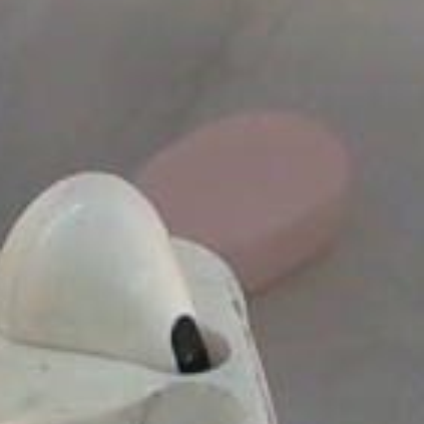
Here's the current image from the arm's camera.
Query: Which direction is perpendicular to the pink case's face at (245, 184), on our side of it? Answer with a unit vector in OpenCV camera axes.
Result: (0.04, -0.70, -0.71)
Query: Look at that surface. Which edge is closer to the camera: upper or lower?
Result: The lower edge
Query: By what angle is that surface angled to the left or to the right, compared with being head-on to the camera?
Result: 5 degrees to the right
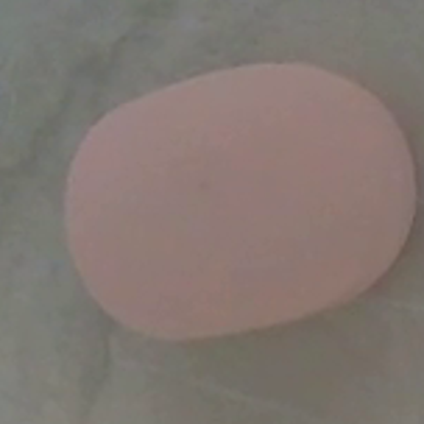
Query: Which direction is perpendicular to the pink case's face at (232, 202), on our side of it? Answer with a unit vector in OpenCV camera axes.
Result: (-0.46, 0.07, -0.89)
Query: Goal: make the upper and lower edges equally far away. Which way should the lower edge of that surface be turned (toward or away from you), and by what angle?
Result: Turn it 4 degrees toward me
